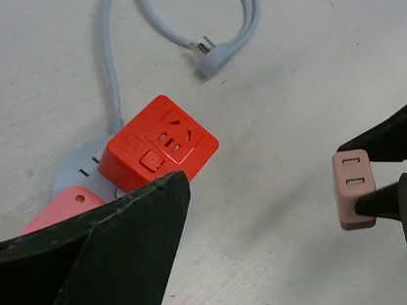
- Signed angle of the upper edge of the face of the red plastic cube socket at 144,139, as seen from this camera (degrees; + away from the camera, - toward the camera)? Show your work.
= Normal (right, down, forward): (0.31, -0.29, -0.91)
Result: 19
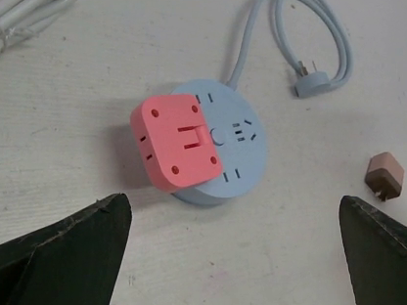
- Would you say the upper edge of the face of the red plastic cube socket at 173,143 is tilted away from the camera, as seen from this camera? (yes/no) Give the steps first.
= Normal (right, down, forward): (0.61, -0.33, -0.72)
Result: yes
